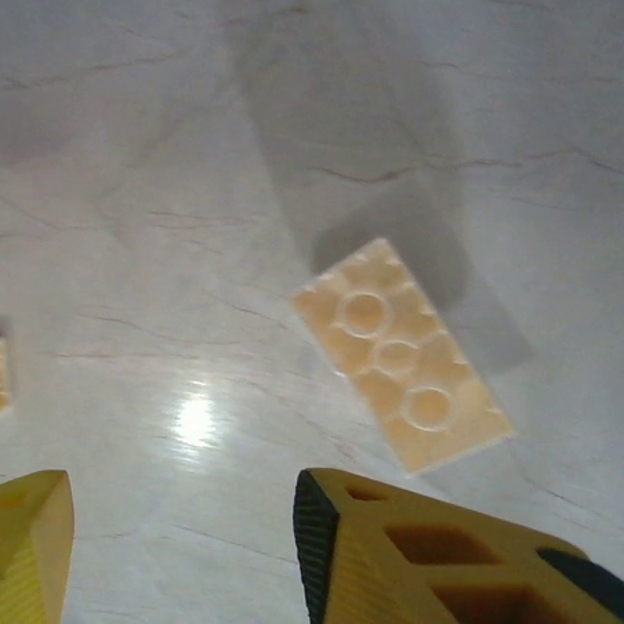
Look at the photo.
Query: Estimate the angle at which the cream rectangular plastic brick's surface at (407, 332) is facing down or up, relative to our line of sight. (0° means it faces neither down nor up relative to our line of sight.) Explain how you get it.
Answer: Normal (right, down, forward): (-0.10, 0.29, -0.95)
Result: 19° down
